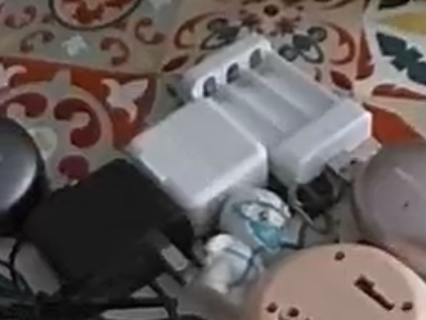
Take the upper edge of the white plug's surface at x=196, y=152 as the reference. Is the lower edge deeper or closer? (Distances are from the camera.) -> Closer
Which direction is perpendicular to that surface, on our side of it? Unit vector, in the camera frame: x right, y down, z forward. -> x=-0.03, y=-0.58, z=-0.81
